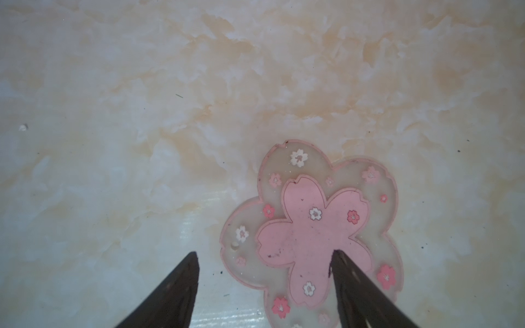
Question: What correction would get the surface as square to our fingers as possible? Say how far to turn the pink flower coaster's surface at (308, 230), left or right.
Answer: turn it 2° left

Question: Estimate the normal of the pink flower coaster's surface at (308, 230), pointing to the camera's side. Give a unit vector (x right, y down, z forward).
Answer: x=0.03, y=-0.03, z=-1.00

